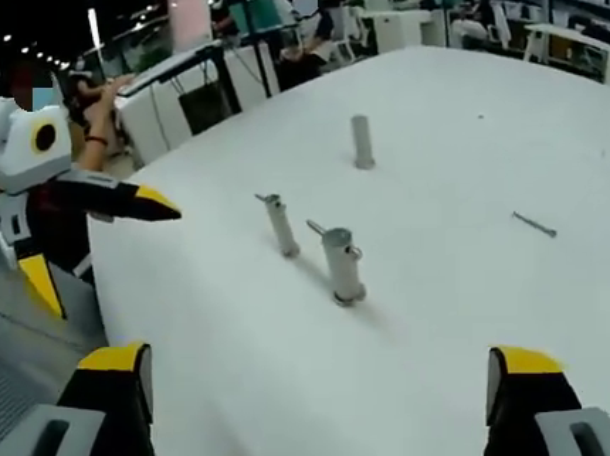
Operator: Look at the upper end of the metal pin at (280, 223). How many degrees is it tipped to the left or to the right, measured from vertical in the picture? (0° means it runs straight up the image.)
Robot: 18 deg left
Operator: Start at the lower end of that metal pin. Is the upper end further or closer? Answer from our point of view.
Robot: closer
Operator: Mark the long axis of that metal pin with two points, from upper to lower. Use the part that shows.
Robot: (269, 190) and (291, 257)
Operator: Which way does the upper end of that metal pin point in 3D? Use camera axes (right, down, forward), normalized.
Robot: [-0.20, -0.74, -0.65]
